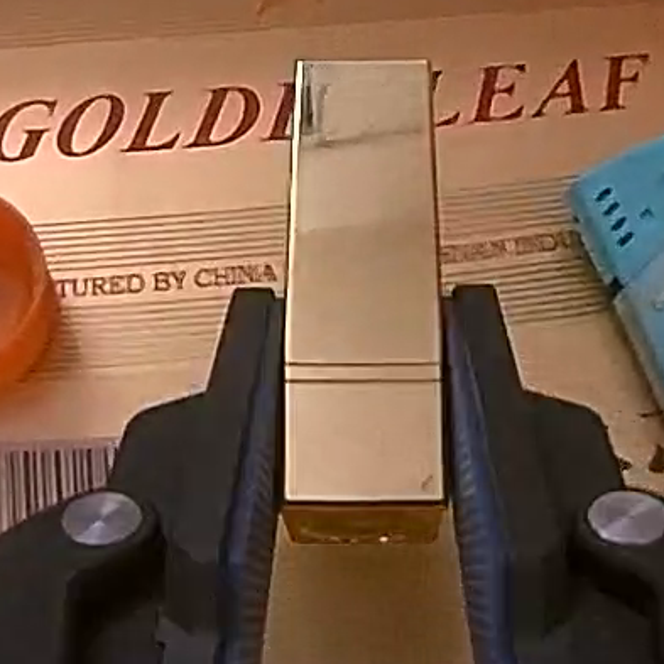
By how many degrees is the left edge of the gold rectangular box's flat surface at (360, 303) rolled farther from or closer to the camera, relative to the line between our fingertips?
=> 3 degrees farther
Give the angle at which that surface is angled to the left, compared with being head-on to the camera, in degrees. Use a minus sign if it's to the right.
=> 2
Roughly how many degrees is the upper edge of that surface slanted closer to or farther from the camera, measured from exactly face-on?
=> 23 degrees farther
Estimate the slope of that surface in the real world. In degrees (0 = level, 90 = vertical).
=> 6 degrees
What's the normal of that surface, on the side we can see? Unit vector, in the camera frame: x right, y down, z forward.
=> (-0.06, -0.36, -0.93)
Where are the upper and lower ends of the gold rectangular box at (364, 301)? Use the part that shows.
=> (363, 61) and (364, 540)
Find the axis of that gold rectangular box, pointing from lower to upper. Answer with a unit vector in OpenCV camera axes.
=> (0.01, -0.93, 0.36)
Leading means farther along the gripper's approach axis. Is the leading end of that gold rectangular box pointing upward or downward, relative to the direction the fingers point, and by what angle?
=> 38 degrees up
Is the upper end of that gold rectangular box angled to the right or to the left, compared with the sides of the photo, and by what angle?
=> 0 degrees
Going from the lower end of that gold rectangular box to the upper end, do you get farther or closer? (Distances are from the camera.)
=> farther
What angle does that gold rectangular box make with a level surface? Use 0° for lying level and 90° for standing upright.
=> 1 degree
